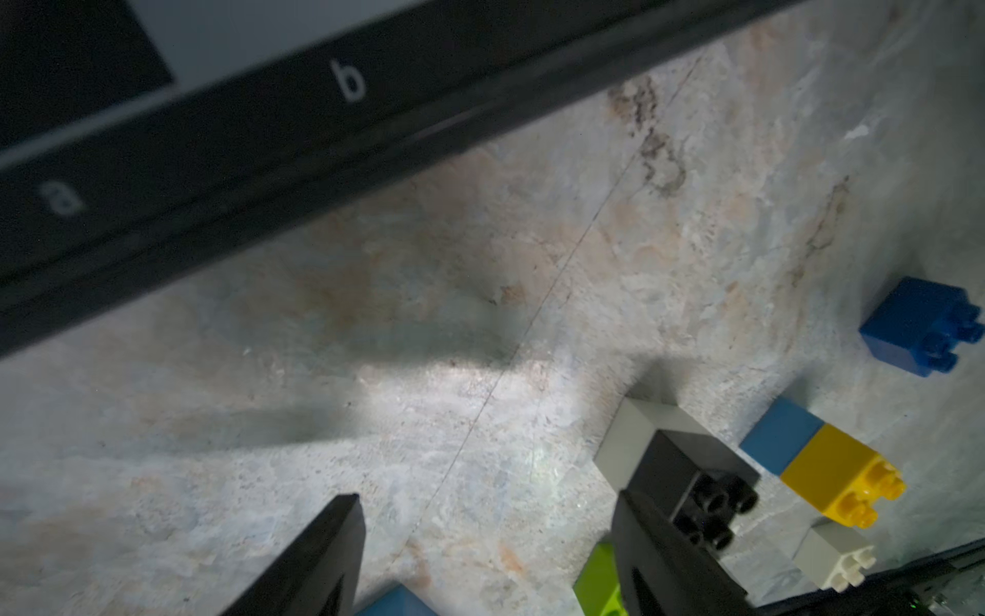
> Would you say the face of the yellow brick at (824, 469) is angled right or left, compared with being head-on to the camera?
Left.
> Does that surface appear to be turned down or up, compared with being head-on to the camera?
Up.
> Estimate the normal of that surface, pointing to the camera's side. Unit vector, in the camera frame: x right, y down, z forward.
(-0.80, -0.41, -0.43)
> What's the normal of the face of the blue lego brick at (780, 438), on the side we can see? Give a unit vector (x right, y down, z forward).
(-0.79, -0.41, -0.46)
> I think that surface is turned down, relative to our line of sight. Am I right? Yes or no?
No.
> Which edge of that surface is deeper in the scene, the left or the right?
Left.
